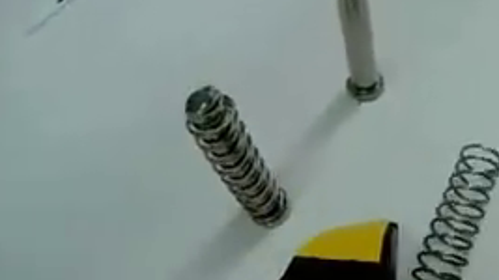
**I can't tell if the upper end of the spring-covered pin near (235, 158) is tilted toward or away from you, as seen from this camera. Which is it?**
Toward

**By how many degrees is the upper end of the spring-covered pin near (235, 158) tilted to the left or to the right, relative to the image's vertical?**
Left by 31°

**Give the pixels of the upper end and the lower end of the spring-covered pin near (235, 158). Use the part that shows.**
(197, 89) and (279, 223)

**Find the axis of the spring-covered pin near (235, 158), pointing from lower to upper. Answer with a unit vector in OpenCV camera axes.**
[-0.33, -0.61, -0.72]

